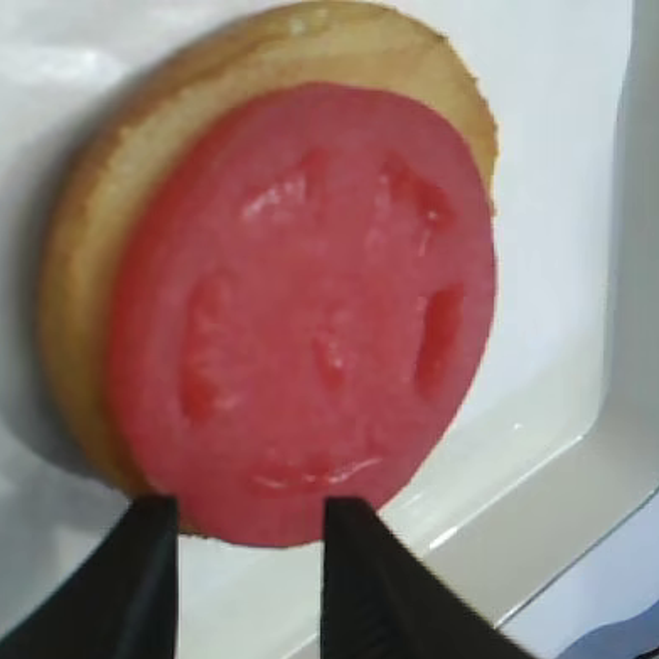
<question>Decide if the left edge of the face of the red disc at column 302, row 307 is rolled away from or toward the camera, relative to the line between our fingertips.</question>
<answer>Toward the camera</answer>
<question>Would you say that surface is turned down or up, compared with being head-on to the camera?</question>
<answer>Down</answer>
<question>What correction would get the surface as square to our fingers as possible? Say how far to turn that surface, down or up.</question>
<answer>Turn it 4 degrees up</answer>
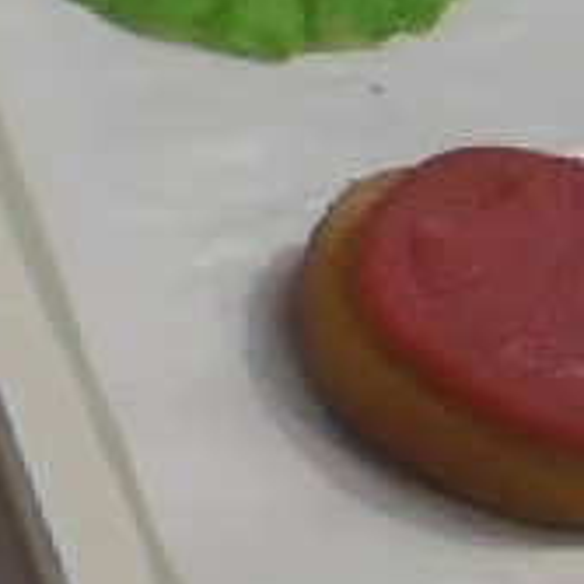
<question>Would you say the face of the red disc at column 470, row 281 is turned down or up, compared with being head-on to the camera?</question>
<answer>Up</answer>
